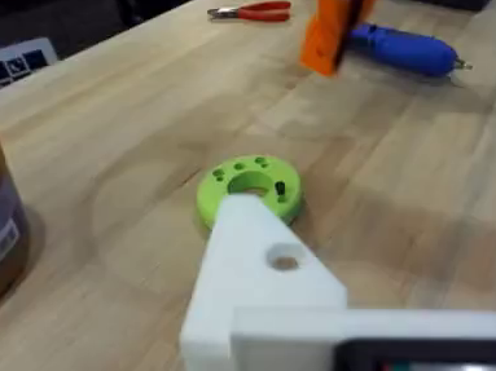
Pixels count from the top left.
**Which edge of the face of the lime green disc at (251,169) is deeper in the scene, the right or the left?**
left

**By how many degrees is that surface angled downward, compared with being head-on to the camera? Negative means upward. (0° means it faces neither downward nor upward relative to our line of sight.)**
-50

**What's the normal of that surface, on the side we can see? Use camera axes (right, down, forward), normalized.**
x=-0.14, y=-0.74, z=-0.66

